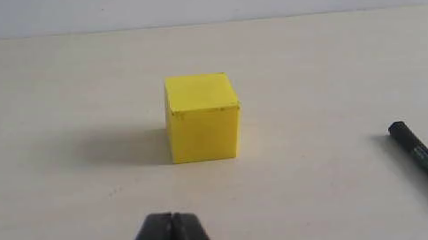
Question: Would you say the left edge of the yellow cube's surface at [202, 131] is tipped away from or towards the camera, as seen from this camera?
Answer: towards

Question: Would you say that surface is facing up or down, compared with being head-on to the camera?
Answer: down

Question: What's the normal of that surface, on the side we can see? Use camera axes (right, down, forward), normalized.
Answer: [0.19, 0.58, -0.79]

